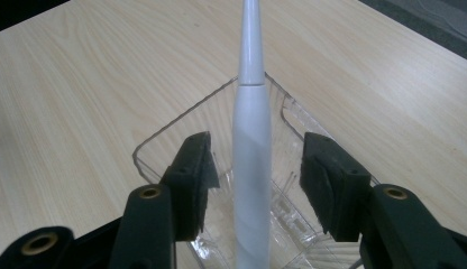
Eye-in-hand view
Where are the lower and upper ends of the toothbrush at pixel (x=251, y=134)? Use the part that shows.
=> (x=251, y=268) and (x=251, y=0)
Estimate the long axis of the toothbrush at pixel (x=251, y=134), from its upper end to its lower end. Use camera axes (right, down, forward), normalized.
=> [0.01, 0.99, 0.17]
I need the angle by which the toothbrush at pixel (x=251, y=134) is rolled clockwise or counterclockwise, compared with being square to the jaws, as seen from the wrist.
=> Counterclockwise by 1 deg
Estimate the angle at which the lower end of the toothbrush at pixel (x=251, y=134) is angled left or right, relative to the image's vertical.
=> 0 deg
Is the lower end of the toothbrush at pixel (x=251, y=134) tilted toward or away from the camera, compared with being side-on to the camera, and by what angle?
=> Away from the camera by 12 deg
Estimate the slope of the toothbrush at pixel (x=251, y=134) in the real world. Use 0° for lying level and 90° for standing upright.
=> 37 deg
